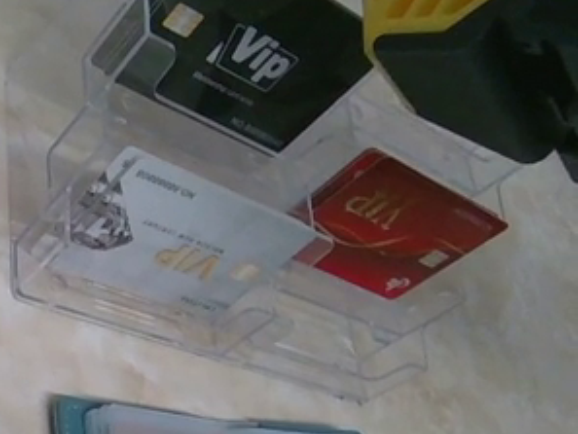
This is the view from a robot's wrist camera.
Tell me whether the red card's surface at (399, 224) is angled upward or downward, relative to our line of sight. downward
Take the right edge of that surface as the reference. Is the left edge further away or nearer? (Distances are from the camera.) nearer
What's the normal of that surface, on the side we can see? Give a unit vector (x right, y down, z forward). [0.28, 0.75, -0.60]
